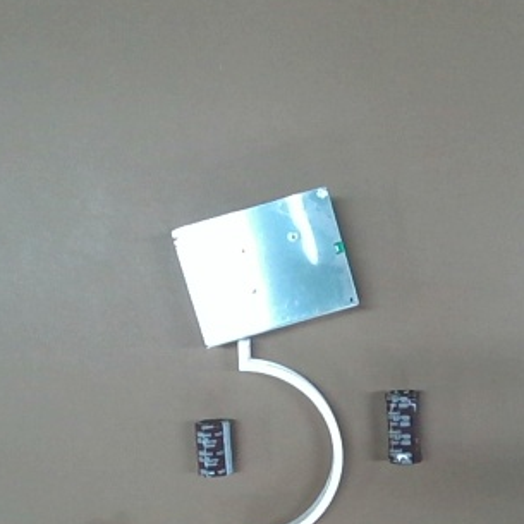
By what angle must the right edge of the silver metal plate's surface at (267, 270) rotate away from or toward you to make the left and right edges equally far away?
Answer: turn it 3° away from me
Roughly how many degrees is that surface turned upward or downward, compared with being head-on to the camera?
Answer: 1° up
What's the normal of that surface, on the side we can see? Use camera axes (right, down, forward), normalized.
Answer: (-0.06, -0.03, -1.00)
